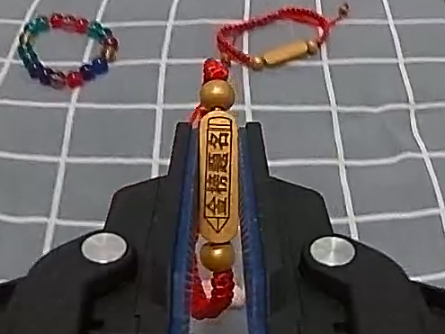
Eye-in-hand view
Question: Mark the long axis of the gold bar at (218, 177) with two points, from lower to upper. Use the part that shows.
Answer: (218, 243) and (217, 111)

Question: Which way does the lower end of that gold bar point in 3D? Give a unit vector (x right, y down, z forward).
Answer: x=0.01, y=1.00, z=0.05

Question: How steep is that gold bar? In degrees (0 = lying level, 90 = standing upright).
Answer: 37°

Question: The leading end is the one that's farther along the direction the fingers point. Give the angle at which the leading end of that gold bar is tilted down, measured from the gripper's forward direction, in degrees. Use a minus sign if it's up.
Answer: -61

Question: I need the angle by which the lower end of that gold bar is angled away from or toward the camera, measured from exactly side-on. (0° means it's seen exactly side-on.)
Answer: away by 4°

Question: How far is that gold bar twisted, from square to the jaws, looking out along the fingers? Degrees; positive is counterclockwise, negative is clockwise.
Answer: 1

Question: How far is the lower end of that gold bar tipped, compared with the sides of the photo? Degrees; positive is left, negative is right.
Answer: -1

